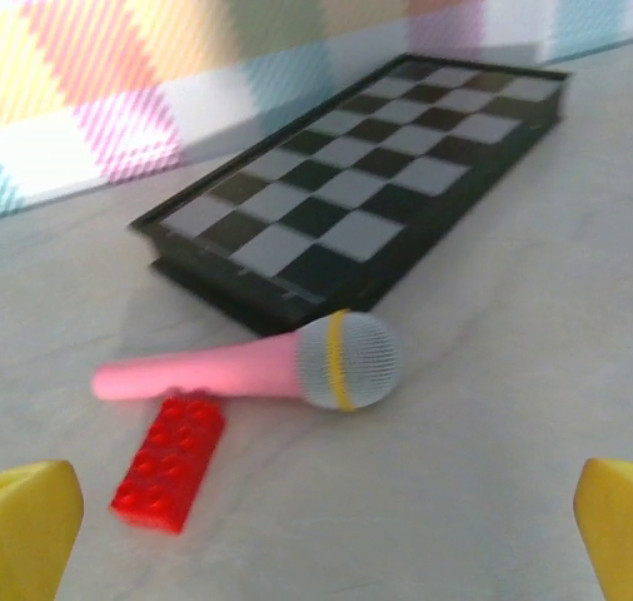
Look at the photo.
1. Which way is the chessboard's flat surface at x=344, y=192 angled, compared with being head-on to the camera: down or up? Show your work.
Normal (right, down, forward): [-0.16, -0.71, -0.69]
Result: Up
